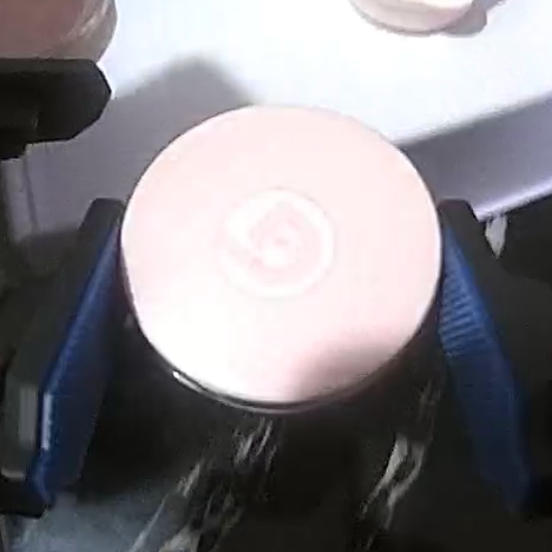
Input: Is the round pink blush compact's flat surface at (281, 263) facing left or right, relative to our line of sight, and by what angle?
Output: Left by 1°
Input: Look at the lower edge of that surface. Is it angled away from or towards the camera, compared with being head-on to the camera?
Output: Towards
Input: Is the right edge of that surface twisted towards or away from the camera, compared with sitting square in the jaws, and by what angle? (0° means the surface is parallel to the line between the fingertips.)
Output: Towards by 2°
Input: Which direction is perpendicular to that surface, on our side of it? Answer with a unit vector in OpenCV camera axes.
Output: x=-0.03, y=-0.34, z=-0.94
